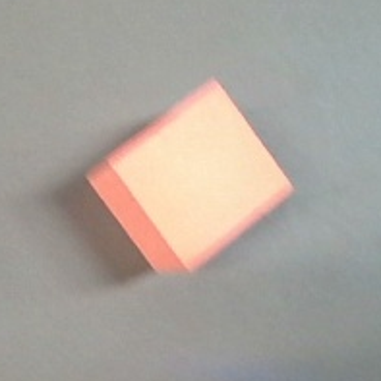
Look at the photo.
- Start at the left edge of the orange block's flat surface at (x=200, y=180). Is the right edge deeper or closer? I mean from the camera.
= Deeper.
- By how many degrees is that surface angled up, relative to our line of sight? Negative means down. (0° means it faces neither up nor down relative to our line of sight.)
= 8
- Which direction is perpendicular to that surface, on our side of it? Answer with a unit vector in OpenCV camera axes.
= x=0.29, y=-0.12, z=-0.95
